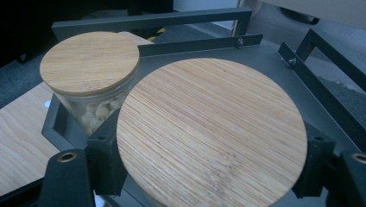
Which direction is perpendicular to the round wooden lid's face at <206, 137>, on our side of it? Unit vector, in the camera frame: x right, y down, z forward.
x=-0.03, y=-0.56, z=-0.83

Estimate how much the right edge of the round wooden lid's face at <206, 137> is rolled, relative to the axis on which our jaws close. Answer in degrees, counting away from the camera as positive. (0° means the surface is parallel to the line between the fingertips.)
-2

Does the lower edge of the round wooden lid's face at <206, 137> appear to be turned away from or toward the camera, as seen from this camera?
Toward the camera

